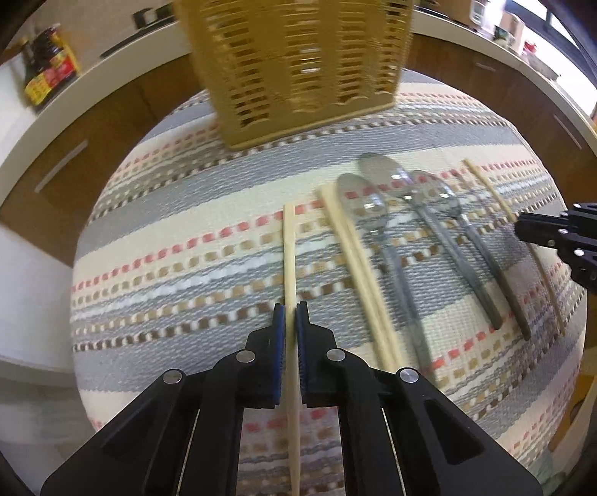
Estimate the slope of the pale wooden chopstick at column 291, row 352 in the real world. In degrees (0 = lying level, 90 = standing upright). 1°
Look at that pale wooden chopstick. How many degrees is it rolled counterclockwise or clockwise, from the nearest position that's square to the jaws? 2° CCW
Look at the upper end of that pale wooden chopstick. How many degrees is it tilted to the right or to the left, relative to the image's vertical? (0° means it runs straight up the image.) 1° left
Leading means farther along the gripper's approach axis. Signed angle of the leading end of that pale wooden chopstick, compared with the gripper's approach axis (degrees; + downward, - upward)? -54
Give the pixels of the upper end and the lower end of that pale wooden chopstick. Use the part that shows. column 288, row 202 and column 294, row 495
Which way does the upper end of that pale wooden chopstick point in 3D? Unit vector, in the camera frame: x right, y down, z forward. (-0.03, -0.93, 0.38)
